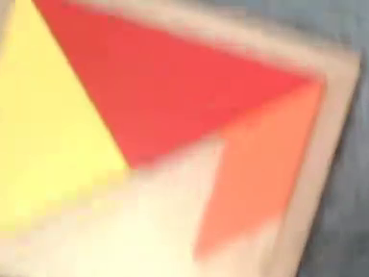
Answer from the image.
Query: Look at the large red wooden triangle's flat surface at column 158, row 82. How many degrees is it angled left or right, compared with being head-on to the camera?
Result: left by 16 degrees
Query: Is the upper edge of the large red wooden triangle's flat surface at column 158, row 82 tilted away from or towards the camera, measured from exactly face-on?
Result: away from the camera
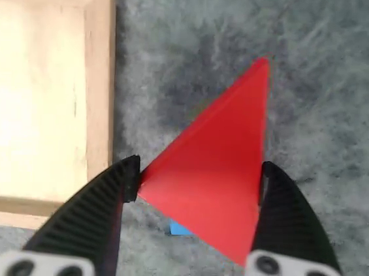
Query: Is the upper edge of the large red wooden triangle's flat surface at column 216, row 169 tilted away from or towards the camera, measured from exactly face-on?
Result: towards the camera
